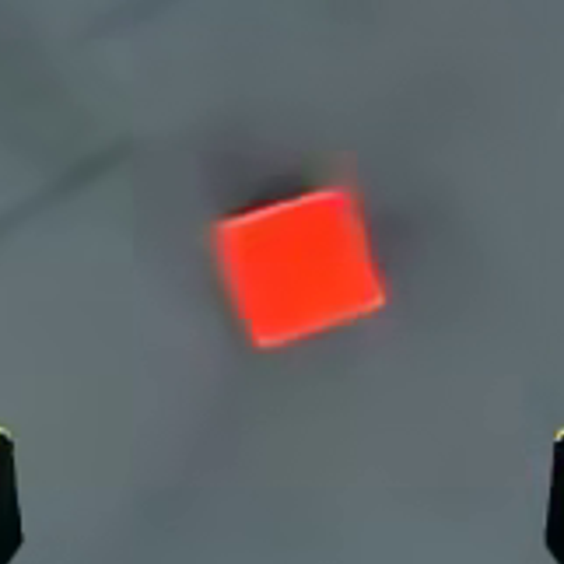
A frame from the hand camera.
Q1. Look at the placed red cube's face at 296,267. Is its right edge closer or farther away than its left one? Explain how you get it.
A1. Normal (right, down, forward): (0.15, 0.04, -0.99)
Result: farther away

